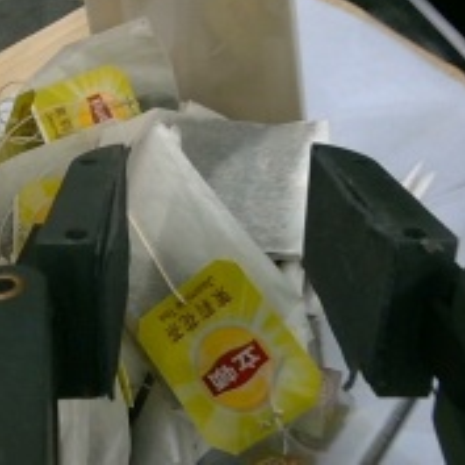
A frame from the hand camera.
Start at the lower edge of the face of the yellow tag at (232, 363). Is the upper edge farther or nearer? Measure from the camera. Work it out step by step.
Normal (right, down, forward): [-0.26, 0.15, -0.95]
Result: Nearer
